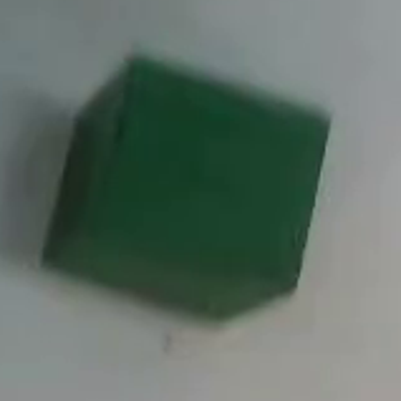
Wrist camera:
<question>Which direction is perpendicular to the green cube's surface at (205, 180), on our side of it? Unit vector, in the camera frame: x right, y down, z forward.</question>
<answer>x=0.30, y=-0.26, z=-0.92</answer>
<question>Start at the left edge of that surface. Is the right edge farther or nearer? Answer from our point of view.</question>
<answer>Farther.</answer>
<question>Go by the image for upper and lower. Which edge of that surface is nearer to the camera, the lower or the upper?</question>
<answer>Lower.</answer>
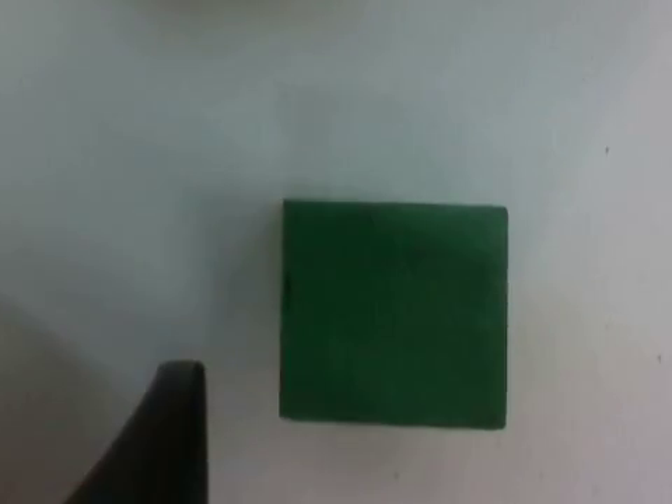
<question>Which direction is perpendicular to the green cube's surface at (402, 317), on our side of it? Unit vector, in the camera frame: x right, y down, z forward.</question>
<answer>x=0.03, y=0.06, z=-1.00</answer>
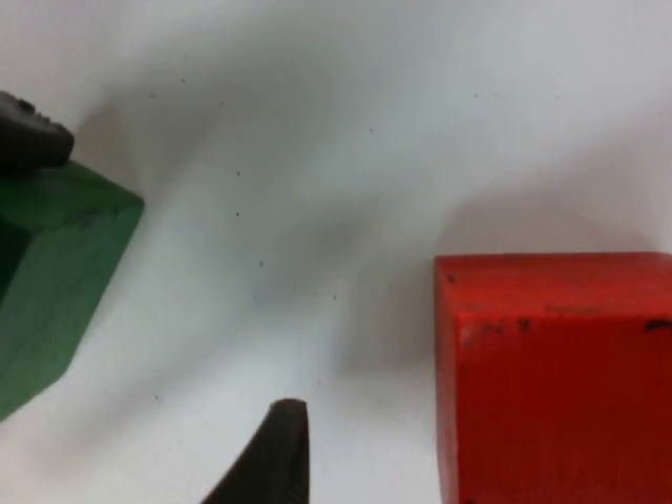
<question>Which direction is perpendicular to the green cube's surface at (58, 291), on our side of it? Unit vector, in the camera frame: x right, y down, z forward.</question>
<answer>x=0.89, y=0.46, z=0.00</answer>
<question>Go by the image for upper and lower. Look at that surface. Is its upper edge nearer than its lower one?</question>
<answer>Yes.</answer>
